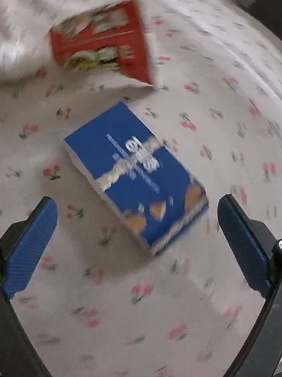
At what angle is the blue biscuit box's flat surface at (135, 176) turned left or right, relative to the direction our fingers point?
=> 6 deg right
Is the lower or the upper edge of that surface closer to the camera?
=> lower
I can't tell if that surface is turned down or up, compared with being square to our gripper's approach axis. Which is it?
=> up
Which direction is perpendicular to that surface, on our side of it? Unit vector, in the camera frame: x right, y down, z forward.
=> [0.09, -0.26, -0.96]
